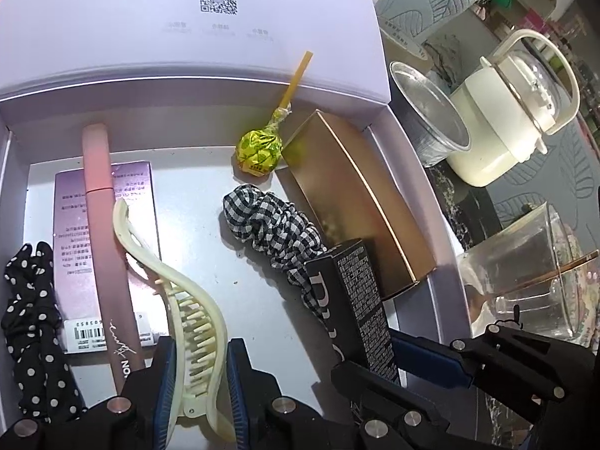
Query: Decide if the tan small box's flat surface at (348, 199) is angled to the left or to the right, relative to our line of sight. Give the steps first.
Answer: Normal (right, down, forward): (-0.59, 0.03, -0.80)
Result: To the left.
